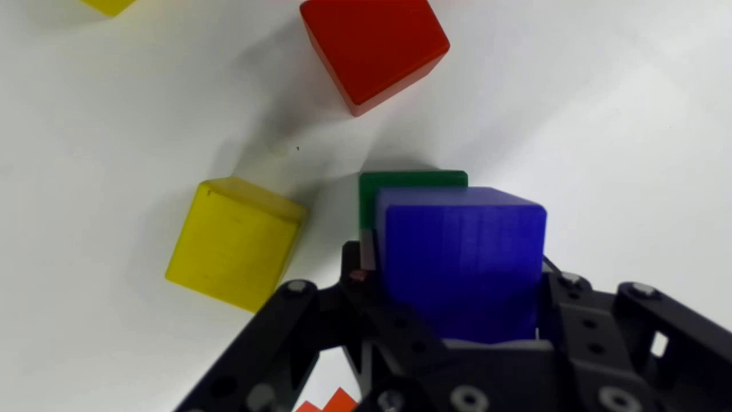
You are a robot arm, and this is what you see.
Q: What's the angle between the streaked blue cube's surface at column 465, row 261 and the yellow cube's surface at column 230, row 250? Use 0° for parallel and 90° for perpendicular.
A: 2°.
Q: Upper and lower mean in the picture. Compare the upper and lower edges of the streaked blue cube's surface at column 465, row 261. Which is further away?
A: The lower edge.
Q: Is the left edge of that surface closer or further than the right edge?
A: Closer.
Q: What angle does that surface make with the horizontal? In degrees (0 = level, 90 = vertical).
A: 3°.
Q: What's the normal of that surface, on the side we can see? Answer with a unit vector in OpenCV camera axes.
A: x=0.07, y=0.16, z=-0.98
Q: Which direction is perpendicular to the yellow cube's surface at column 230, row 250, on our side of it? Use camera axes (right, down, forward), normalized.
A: x=0.05, y=0.13, z=-0.99
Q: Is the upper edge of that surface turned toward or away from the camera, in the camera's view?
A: Toward the camera.
